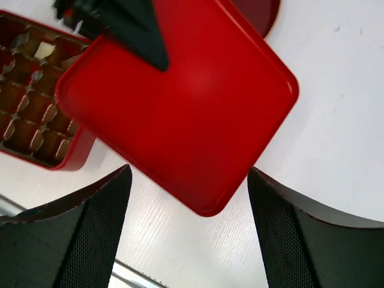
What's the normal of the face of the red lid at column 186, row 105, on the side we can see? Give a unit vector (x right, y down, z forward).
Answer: [0.38, 0.01, -0.93]
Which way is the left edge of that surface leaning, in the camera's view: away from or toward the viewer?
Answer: toward
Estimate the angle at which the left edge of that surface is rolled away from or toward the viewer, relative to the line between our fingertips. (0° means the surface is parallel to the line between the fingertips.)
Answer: toward by 22 degrees
